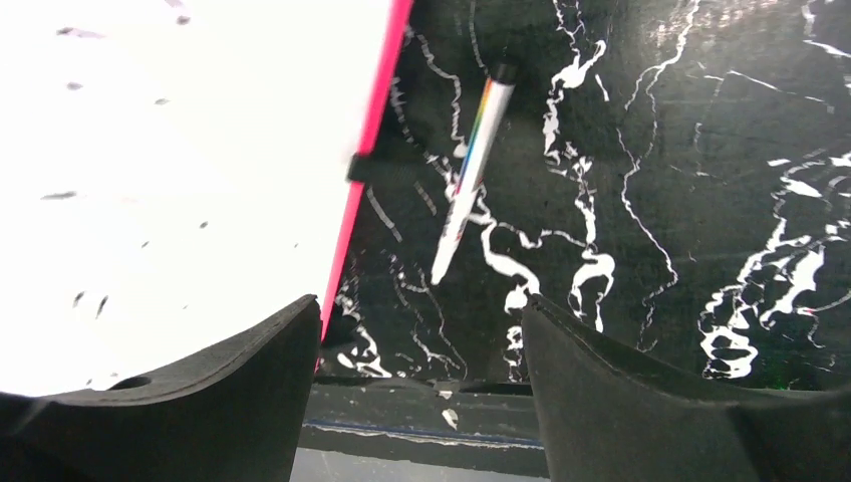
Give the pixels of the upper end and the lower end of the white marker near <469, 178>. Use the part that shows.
<506, 63> and <435, 284>

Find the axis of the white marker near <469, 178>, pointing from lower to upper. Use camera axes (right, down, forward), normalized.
(0.18, -0.68, -0.71)

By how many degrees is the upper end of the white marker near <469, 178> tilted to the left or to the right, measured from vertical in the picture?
18° to the right

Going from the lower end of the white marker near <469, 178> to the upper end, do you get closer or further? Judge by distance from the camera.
closer

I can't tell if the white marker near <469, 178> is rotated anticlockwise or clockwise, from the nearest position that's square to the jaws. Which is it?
clockwise

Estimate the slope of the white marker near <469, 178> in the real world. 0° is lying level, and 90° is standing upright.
4°

